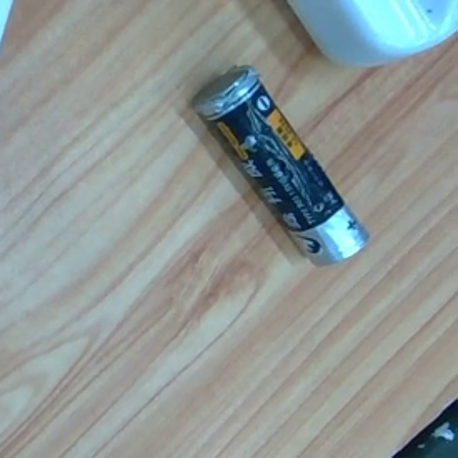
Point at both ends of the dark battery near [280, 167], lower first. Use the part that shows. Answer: [347, 257] and [214, 79]
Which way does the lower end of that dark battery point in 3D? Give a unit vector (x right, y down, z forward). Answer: x=0.53, y=0.76, z=0.39
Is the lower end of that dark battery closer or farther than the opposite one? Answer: farther
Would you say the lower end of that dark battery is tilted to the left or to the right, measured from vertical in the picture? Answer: to the right
